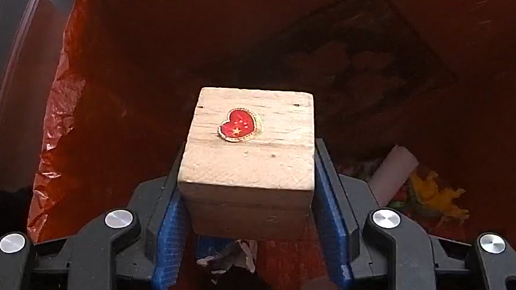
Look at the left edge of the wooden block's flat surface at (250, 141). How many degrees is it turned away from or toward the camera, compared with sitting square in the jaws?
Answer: 0°
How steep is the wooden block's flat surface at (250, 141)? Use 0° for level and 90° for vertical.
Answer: 12°
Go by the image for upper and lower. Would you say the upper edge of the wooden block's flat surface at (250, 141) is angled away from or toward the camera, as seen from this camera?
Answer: Away from the camera
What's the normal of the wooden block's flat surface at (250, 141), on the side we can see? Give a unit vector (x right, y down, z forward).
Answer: [0.02, -0.49, -0.87]
